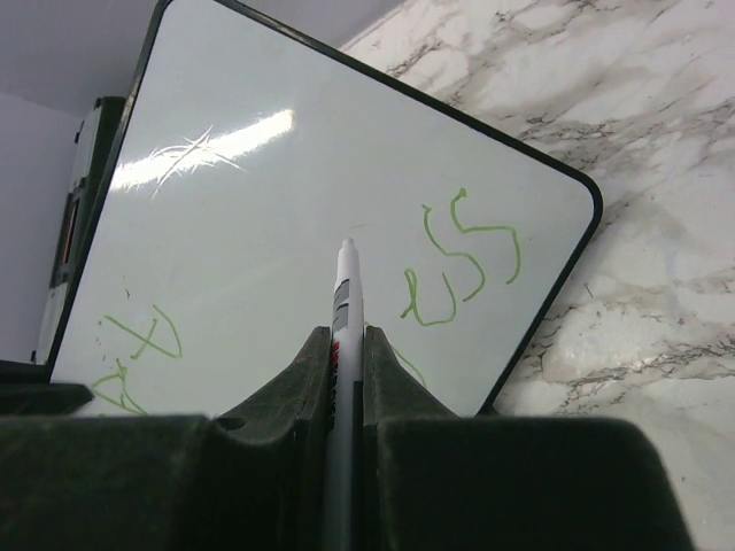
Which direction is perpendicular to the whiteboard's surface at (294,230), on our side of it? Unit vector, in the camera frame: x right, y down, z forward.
x=-0.02, y=0.25, z=-0.97
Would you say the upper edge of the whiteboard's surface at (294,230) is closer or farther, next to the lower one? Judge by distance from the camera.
closer
